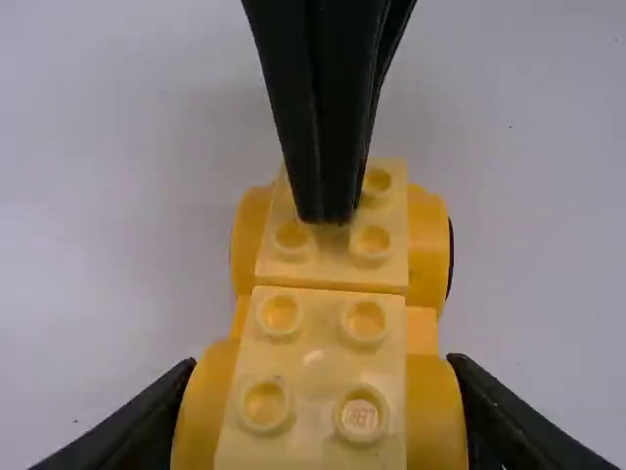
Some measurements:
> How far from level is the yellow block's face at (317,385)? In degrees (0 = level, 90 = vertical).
2°
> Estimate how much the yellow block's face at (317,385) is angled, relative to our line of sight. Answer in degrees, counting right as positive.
-6
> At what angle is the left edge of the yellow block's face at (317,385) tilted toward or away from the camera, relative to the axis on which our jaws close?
Away from the camera by 5°
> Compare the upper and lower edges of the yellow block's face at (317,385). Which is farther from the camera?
The upper edge
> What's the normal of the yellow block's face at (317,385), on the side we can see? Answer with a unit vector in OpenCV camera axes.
[-0.11, -0.55, -0.83]
